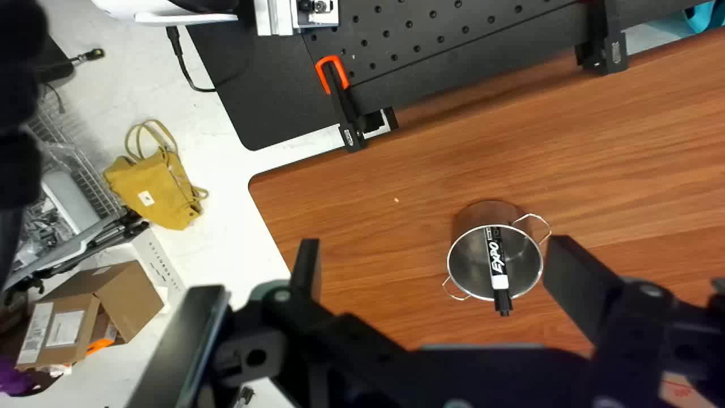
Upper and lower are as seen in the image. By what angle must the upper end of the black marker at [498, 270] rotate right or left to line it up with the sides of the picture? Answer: turn it right by 7°
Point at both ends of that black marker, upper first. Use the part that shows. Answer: [492, 226] and [504, 316]
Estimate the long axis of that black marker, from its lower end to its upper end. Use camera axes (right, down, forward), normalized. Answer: x=-0.05, y=-0.97, z=0.25
